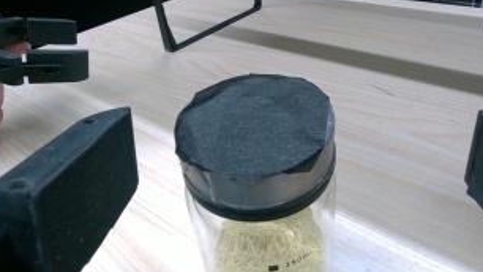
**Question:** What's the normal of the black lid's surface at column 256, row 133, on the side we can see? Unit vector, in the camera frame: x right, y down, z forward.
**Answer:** x=-0.12, y=-0.74, z=-0.66

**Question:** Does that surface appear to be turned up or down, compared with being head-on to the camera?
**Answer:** up

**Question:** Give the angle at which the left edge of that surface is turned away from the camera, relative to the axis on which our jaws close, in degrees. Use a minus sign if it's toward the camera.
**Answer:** 4

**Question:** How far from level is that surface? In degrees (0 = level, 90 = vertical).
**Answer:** 4 degrees

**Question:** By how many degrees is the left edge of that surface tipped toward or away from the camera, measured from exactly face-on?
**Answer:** away from the camera by 8 degrees

